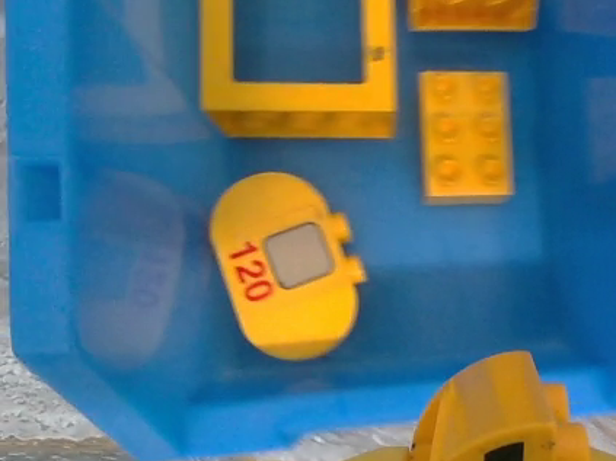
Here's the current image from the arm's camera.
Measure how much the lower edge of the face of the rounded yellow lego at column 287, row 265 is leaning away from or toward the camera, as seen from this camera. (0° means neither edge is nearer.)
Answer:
3° toward
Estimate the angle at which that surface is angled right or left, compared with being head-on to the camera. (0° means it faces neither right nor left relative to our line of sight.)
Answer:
7° left
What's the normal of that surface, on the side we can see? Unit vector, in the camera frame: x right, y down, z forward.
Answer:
(-0.09, -0.12, -0.99)
